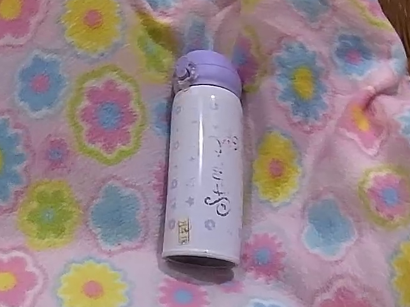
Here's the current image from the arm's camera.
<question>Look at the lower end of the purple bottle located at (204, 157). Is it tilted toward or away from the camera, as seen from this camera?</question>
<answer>toward</answer>
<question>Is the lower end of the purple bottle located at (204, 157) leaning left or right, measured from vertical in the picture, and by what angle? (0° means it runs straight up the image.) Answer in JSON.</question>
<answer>{"direction": "left", "degrees": 4}</answer>
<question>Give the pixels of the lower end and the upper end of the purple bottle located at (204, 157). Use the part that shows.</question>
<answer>(195, 264) and (208, 50)</answer>
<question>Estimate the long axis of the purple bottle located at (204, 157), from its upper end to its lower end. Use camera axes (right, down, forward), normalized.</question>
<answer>[-0.08, 0.91, -0.41]</answer>
